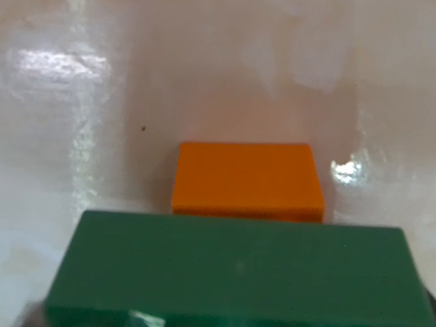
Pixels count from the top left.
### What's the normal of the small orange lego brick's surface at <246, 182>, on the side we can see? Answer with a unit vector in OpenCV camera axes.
x=0.02, y=-0.82, z=-0.58

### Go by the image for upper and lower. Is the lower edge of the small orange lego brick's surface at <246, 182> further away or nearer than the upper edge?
nearer

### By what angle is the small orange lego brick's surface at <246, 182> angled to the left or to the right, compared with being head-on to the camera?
right by 5 degrees

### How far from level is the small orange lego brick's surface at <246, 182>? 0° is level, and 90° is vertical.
87 degrees

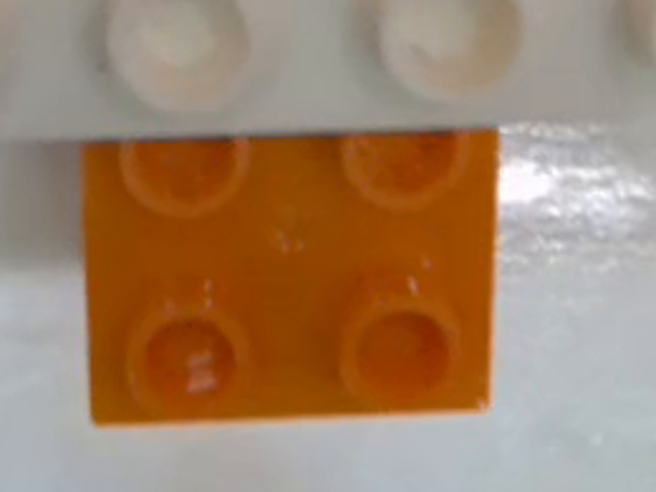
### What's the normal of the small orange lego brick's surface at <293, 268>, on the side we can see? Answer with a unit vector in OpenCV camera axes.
x=0.08, y=0.46, z=-0.88

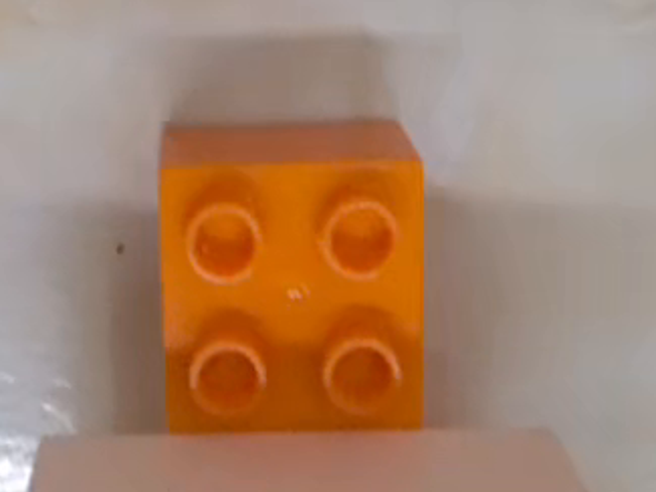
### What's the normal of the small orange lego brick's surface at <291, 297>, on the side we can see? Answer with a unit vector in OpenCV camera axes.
x=0.14, y=0.20, z=-0.97

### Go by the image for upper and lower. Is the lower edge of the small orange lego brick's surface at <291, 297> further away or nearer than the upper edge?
further away

